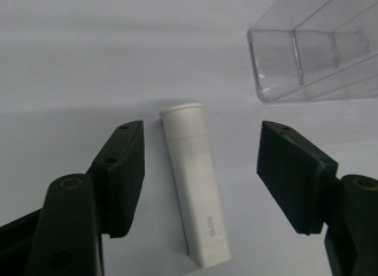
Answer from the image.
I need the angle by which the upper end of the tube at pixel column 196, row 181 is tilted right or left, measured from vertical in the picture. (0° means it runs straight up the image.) 12° left
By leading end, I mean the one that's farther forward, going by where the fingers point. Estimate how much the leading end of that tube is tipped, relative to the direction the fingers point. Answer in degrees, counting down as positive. -70
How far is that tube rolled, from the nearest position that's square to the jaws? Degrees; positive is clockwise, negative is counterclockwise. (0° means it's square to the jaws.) -12
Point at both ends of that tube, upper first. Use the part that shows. column 180, row 105 and column 213, row 266
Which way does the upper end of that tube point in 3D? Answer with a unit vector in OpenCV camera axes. [-0.20, -0.98, 0.04]
